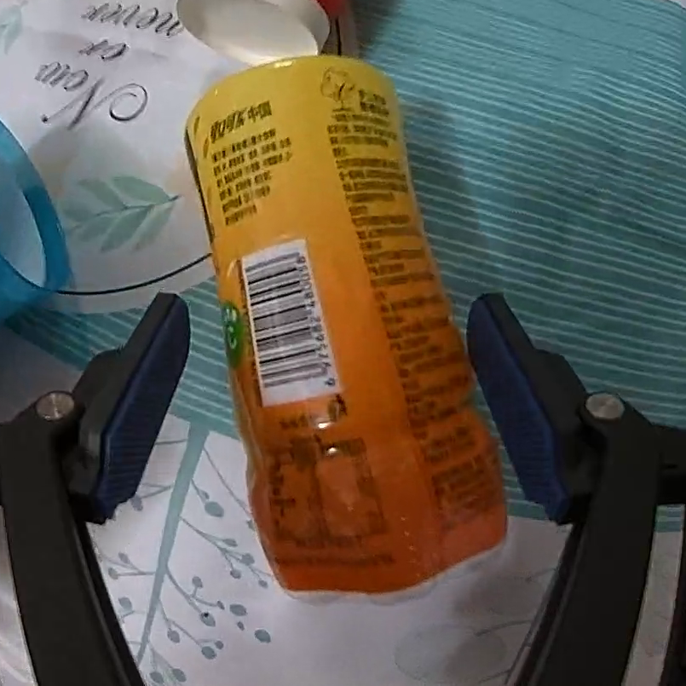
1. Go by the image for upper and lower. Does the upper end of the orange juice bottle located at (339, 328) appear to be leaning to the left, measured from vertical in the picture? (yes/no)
Yes.
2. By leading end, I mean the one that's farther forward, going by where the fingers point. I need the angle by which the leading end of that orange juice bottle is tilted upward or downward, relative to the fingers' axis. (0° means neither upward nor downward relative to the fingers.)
50 degrees up.
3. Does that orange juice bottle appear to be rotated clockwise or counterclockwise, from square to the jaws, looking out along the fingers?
CCW.
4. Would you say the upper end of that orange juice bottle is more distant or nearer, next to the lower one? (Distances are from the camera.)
More distant.
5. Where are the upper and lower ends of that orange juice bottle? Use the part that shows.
(286, 59) and (395, 591)
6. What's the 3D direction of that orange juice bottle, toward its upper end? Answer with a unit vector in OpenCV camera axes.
x=-0.20, y=-0.98, z=0.08
